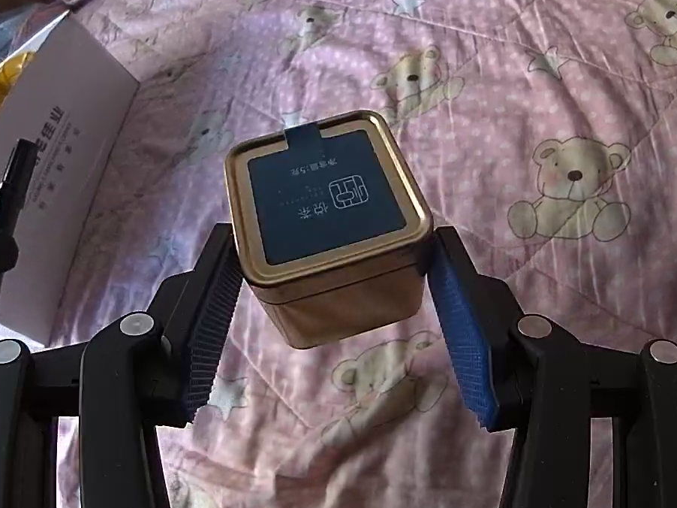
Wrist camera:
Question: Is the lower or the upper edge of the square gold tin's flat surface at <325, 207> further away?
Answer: the upper edge

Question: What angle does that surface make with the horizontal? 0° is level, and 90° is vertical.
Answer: 18°

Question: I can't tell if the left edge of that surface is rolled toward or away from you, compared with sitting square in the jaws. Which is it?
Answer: away from me

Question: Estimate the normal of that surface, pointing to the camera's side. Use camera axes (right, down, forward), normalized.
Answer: [-0.13, -0.44, -0.89]

